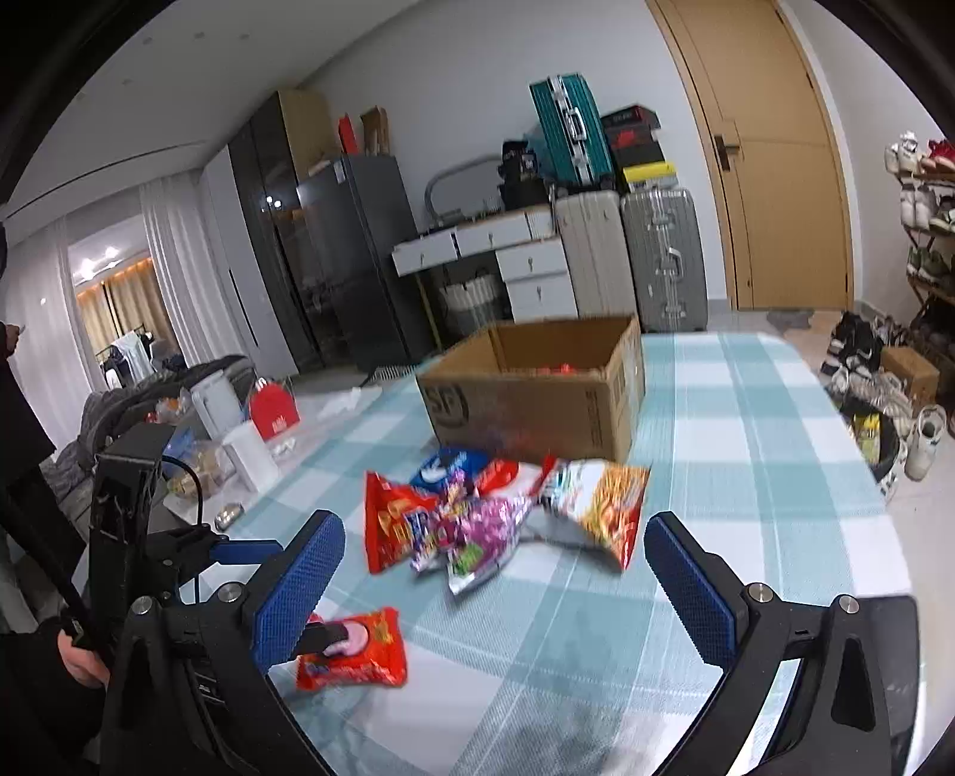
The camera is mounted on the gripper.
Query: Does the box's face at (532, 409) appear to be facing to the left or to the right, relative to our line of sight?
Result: left
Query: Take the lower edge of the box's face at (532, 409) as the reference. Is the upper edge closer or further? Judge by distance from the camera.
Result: closer
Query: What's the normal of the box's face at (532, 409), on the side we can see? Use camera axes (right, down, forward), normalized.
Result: [-0.55, 0.46, -0.70]
